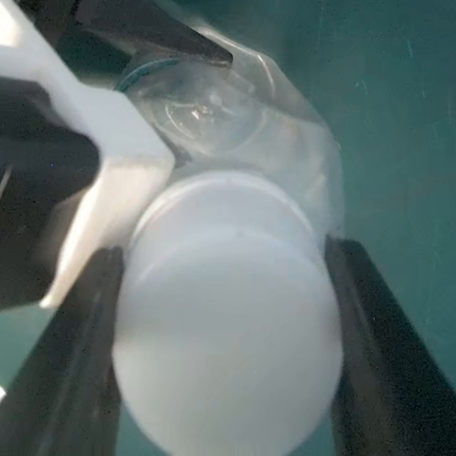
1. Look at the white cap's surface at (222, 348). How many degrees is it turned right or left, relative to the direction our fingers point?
left by 2°
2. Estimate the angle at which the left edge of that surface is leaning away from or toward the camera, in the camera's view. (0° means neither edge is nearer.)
0°
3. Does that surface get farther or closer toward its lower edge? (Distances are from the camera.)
farther
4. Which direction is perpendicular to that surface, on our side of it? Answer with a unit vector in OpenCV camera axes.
x=0.01, y=0.46, z=-0.89
